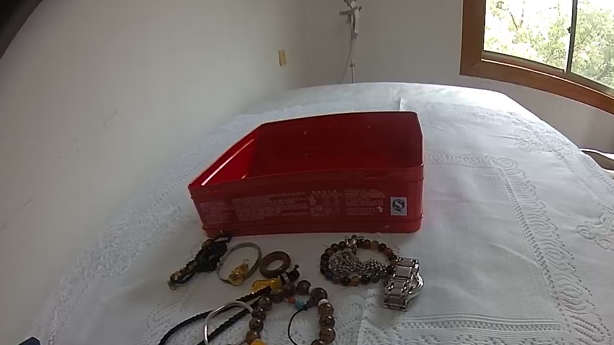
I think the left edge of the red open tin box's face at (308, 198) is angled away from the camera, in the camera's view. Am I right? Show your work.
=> Normal (right, down, forward): (-0.26, 0.40, -0.88)
Result: yes
